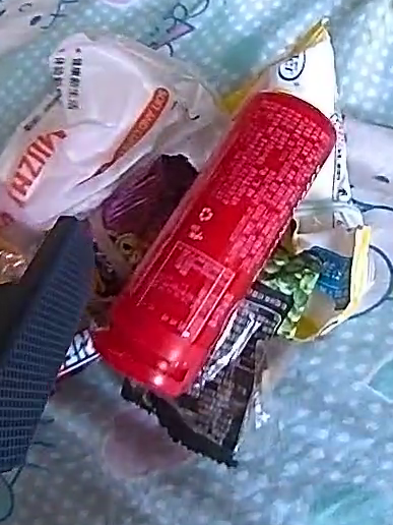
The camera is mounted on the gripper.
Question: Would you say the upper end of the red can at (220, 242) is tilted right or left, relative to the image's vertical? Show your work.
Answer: Ends: upper (305, 101); lower (134, 381)
Result: right

